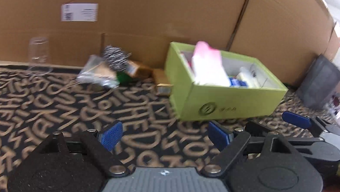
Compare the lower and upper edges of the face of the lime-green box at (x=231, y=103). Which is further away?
lower
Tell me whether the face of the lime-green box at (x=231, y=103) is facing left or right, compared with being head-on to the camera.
right
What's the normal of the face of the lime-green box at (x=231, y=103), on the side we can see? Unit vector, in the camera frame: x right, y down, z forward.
(0.20, 0.67, -0.71)
